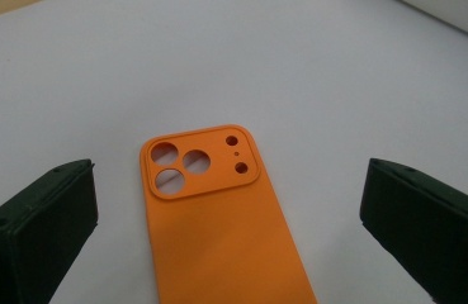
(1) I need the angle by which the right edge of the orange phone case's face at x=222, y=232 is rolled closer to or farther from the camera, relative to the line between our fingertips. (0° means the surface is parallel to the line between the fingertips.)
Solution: Farther by 2°.
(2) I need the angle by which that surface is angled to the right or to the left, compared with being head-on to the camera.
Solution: Right by 6°.
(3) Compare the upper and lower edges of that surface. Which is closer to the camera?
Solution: Lower.
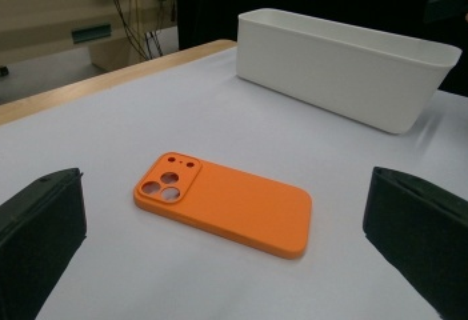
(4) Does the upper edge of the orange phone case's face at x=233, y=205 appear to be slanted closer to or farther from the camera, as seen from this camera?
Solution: Farther.
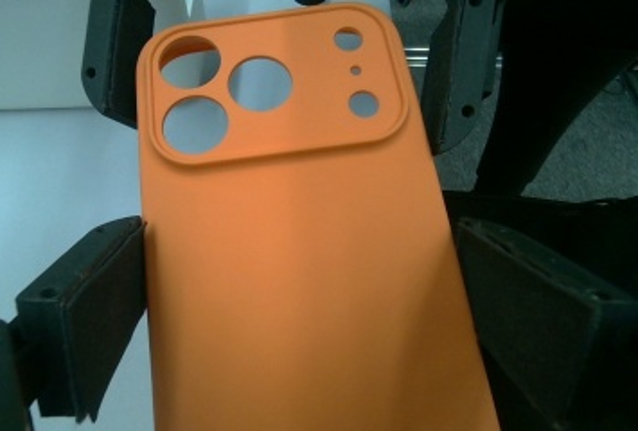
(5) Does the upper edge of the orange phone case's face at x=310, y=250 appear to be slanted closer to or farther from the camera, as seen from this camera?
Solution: Farther.
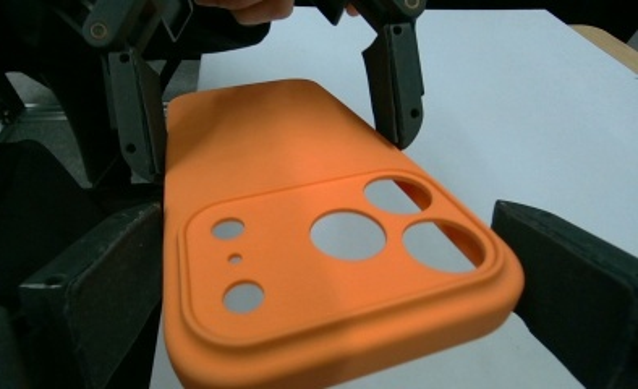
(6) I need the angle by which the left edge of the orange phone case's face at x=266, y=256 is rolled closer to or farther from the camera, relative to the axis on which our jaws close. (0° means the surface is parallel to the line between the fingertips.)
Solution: Farther by 3°.
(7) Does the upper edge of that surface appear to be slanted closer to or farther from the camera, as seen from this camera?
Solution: Farther.
